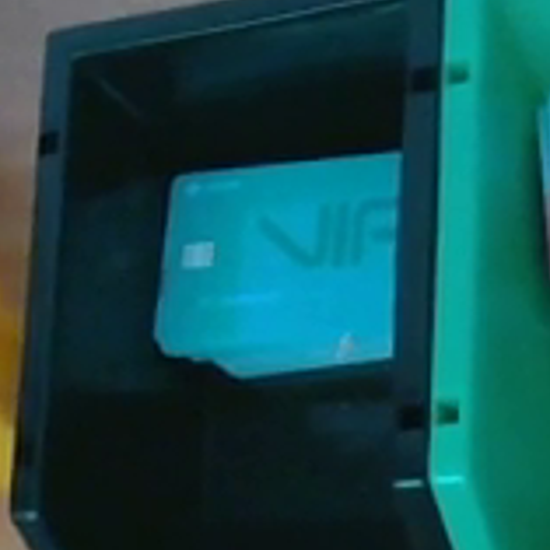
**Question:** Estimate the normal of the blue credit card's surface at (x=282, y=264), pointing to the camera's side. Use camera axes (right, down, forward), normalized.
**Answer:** [-0.43, -0.35, -0.83]

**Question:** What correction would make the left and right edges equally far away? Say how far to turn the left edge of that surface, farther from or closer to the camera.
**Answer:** Turn it 27 degrees closer to the camera

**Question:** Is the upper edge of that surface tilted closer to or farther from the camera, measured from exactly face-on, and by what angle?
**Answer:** 23 degrees farther

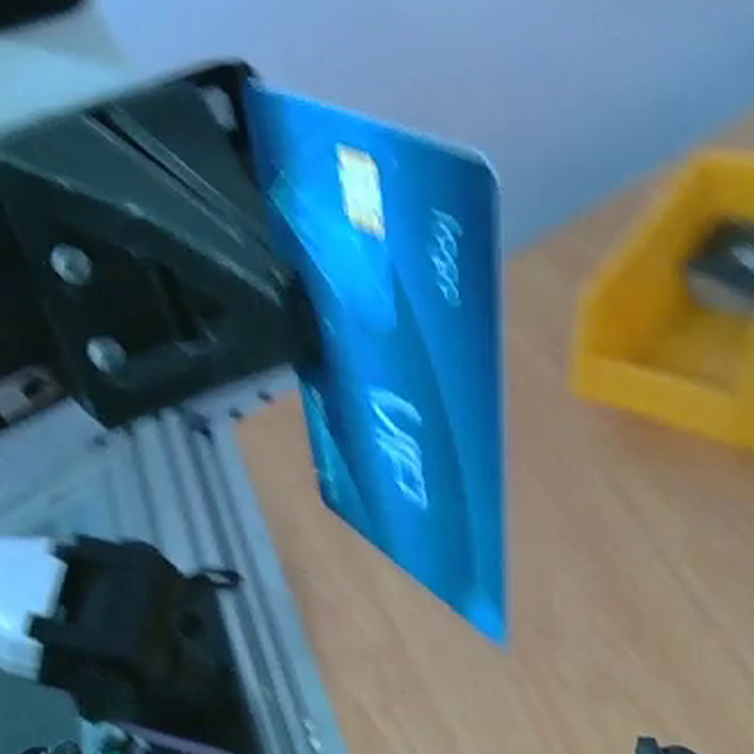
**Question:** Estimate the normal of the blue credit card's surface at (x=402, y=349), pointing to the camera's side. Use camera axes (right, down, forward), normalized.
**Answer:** [-0.79, 0.40, -0.47]

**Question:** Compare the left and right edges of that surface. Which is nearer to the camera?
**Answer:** Right

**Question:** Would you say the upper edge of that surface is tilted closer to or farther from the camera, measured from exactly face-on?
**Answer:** Closer

